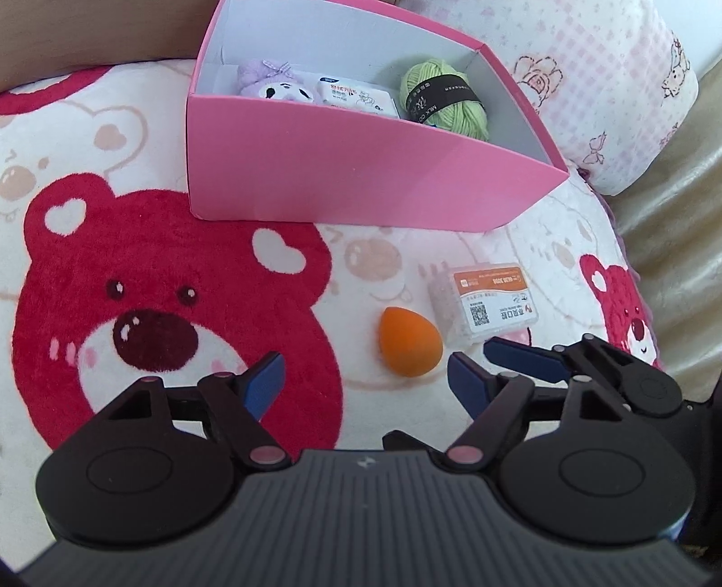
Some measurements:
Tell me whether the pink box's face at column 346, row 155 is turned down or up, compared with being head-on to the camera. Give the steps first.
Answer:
Normal (right, down, forward): [0.17, 0.94, -0.29]
Result: down
